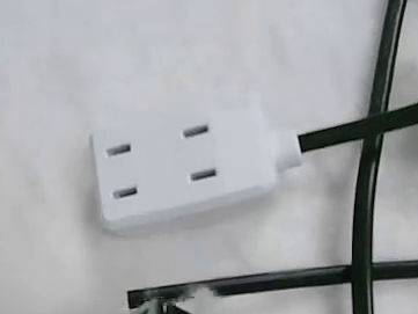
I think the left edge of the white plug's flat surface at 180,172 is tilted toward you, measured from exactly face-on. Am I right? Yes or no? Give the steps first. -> Normal (right, down, forward): (-0.11, -0.26, -0.96)
Result: No
